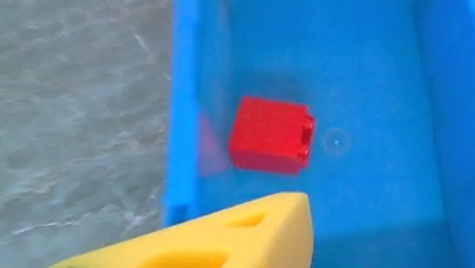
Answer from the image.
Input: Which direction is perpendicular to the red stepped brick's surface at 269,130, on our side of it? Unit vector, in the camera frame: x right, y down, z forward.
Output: [-0.12, -0.26, -0.96]
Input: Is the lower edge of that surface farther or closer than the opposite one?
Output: closer
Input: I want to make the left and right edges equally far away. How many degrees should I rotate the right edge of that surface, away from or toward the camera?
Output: turn it 4 degrees away from the camera
